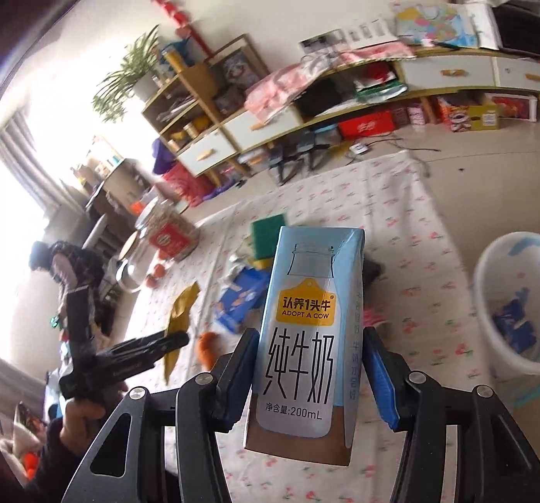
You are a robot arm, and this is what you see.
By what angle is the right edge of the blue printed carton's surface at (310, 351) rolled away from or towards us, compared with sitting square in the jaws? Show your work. Normal (right, down, forward): x=-0.23, y=-0.51, z=-0.83
Line between the fingertips: x=0.99, y=0.00, z=-0.17
Result: 5° towards
